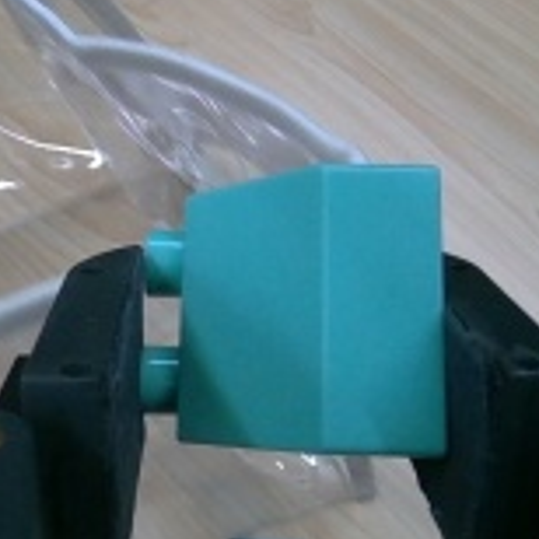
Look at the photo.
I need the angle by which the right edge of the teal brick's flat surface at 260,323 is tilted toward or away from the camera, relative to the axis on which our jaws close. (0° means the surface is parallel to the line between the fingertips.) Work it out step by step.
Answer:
Normal (right, down, forward): (-0.56, -0.14, -0.81)
Line between the fingertips: (1.00, 0.00, 0.09)
Result: 40° toward.
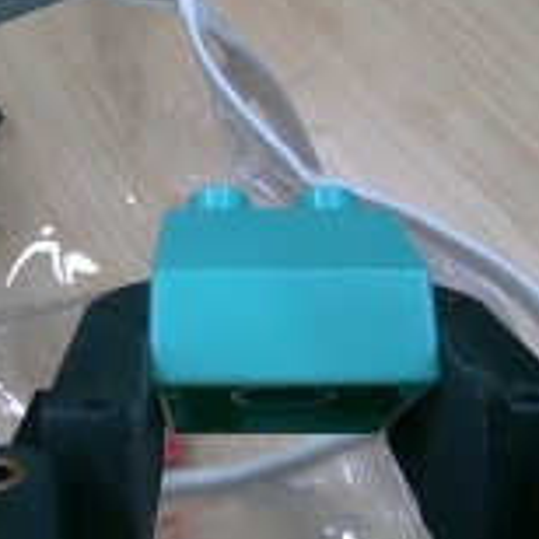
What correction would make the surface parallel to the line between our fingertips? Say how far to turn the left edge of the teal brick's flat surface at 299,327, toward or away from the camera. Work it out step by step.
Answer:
Normal (right, down, forward): (0.05, -0.26, -0.96)
Line between the fingertips: (1.00, 0.01, 0.08)
Result: Turn it 1° toward the camera.
